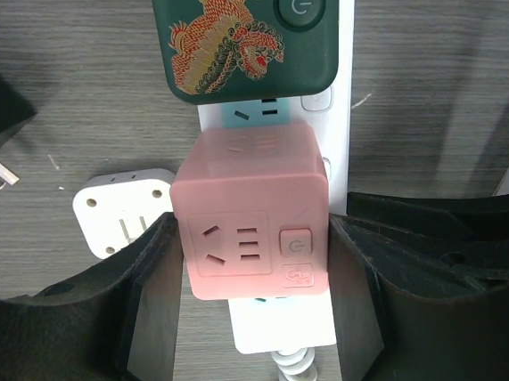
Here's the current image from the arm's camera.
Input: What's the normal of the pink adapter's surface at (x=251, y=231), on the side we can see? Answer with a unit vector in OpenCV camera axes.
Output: (-0.05, 0.45, -0.89)
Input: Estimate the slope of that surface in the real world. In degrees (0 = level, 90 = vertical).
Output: 5°.
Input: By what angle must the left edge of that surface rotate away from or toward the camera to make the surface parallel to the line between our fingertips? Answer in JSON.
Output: {"turn": "toward", "degrees": 2}
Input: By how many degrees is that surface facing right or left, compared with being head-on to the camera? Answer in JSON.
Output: {"direction": "left", "degrees": 4}
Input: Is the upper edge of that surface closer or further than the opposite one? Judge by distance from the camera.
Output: Closer.
